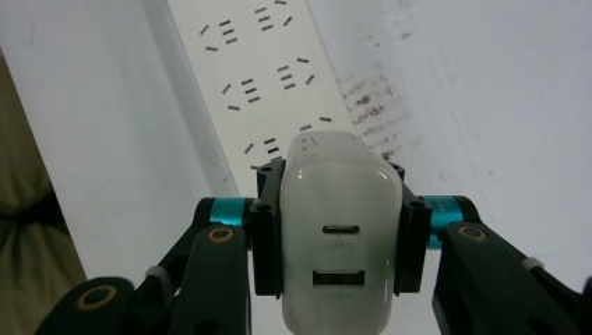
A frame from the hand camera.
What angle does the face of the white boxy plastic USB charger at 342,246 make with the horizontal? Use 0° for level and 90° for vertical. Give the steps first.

Normal (right, down, forward): [0.01, 0.21, -0.98]
Up: [0.03, -0.03, -1.00]
Result: 14°.

